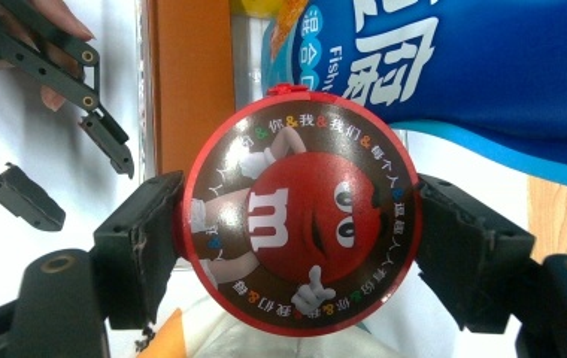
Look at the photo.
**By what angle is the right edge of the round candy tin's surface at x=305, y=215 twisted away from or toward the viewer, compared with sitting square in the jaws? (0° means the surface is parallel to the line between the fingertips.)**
Away by 2°.

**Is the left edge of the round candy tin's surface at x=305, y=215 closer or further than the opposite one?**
Closer.

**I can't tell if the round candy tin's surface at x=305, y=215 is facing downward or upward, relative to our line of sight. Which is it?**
Down.

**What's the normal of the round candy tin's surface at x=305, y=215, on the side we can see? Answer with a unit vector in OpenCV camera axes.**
x=0.11, y=0.07, z=-0.99

